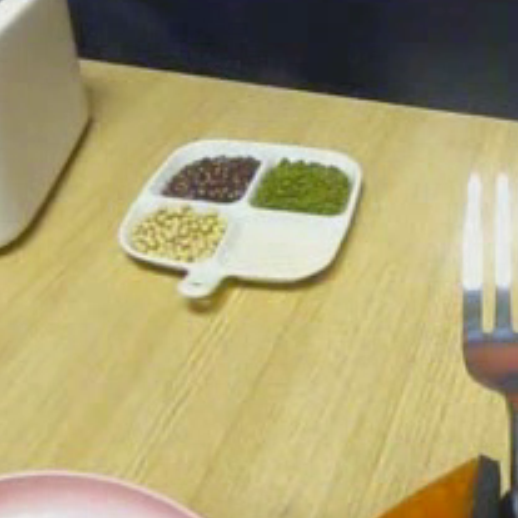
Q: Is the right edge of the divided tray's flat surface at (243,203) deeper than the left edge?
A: No
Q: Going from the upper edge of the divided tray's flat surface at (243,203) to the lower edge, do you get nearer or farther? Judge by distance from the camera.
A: Nearer
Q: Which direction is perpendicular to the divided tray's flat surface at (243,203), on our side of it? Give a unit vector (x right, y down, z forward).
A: x=-0.09, y=-0.72, z=-0.68
